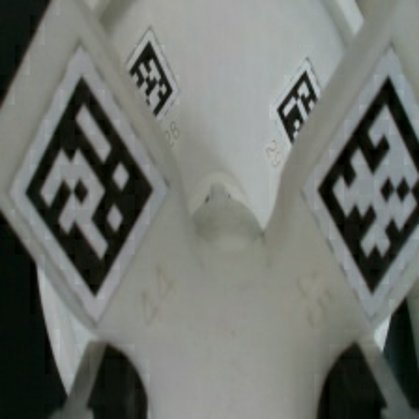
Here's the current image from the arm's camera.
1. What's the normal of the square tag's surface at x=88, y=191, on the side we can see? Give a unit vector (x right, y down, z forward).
x=0.06, y=0.34, z=-0.94
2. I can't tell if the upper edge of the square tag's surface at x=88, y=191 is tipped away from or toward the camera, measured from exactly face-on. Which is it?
toward
